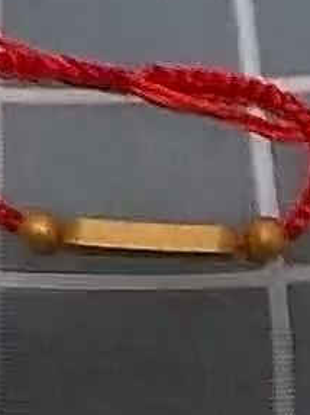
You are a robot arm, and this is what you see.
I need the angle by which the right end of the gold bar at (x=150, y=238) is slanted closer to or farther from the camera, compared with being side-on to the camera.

farther by 3°

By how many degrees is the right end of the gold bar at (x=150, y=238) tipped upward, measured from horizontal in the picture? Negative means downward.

-3

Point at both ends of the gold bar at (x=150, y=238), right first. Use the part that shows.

(x=239, y=241) and (x=61, y=232)

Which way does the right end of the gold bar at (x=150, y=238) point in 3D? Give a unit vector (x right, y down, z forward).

(1.00, 0.06, 0.06)

